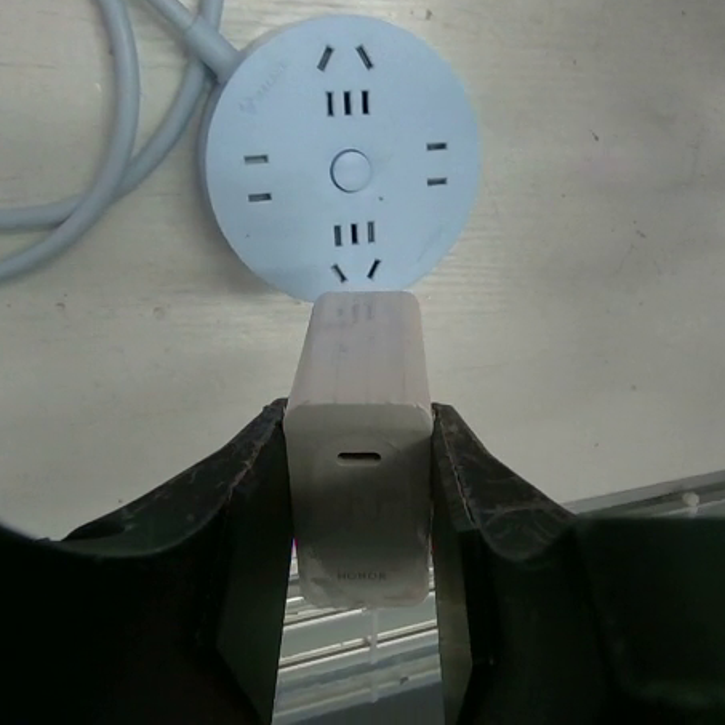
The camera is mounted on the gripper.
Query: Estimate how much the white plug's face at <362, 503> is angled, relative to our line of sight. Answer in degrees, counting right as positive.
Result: -3
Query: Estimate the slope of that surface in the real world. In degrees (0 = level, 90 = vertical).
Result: 20°
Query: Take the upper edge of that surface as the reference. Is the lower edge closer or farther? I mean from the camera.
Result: Farther
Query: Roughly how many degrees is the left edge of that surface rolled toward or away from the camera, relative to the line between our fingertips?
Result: 0°
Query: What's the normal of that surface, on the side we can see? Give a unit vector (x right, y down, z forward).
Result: x=-0.05, y=0.38, z=-0.93
